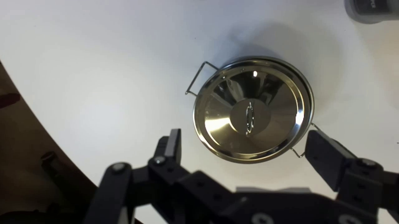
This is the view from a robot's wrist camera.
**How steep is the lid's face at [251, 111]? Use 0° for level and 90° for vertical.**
4°

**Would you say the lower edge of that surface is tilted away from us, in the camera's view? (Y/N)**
Y

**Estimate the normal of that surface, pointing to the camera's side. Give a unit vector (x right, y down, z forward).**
x=-0.11, y=0.35, z=-0.93

